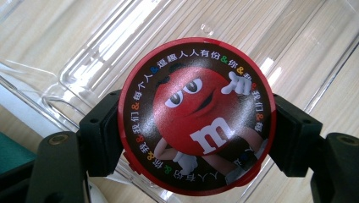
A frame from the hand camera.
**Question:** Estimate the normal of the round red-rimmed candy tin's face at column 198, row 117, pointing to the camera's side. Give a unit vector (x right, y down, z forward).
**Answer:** x=-0.02, y=0.00, z=-1.00

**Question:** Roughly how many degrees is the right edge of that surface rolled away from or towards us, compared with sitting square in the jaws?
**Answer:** 1° towards

